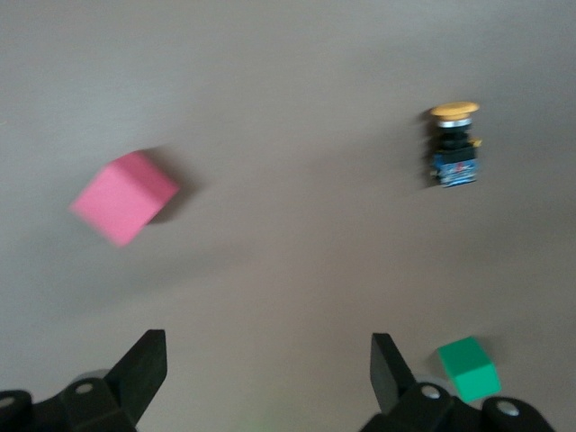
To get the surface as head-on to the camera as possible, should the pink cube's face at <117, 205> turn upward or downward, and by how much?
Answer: turn it up by 22 deg
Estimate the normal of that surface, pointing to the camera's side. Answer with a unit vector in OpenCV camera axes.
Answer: (-0.03, 0.36, -0.93)
